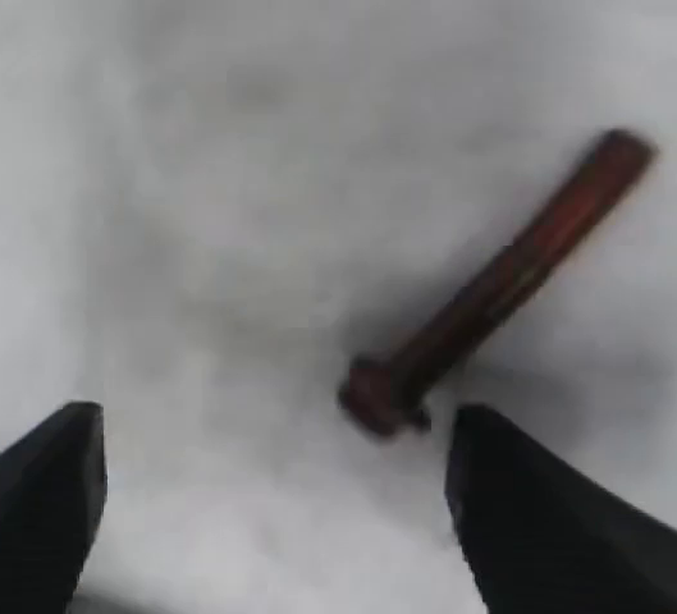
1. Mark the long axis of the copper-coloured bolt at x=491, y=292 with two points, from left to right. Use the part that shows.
x=358, y=424 and x=647, y=141
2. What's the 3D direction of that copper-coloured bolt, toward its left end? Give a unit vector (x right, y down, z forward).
(-0.67, 0.72, 0.20)
